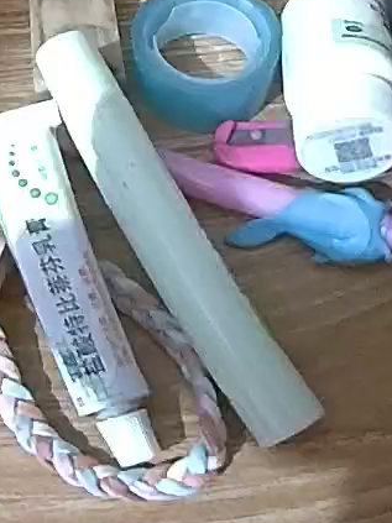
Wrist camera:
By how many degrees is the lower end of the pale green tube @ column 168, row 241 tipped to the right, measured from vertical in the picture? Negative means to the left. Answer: 32
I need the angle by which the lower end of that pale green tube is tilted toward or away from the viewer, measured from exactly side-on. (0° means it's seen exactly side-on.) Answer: 11 degrees toward
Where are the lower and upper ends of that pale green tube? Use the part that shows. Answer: column 297, row 433 and column 53, row 37
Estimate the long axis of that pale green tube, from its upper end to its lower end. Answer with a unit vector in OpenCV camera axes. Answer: (0.51, 0.85, -0.14)
